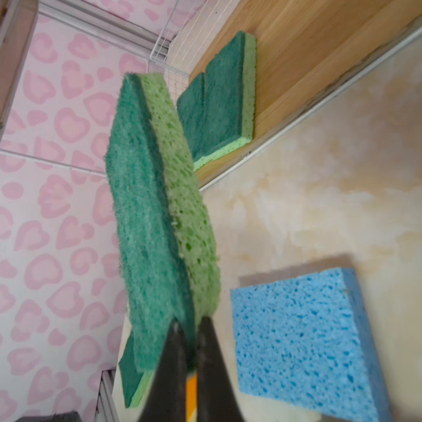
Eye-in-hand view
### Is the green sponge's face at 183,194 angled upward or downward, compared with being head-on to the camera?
Upward.

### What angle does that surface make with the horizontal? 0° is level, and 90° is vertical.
80 degrees.

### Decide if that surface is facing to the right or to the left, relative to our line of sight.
To the right.

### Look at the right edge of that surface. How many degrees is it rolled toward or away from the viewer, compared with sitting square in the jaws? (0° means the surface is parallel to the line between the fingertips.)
17 degrees away from the viewer.

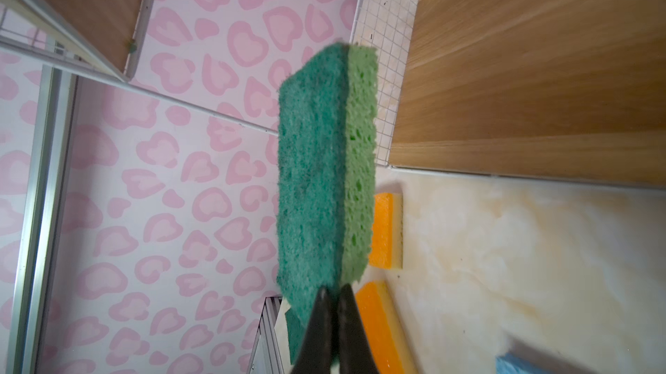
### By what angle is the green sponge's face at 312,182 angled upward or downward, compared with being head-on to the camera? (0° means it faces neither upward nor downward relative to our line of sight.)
5 degrees downward.

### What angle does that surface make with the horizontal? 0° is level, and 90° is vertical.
12 degrees.

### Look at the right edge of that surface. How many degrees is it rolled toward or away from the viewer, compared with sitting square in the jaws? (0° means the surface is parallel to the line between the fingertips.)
60 degrees toward the viewer.

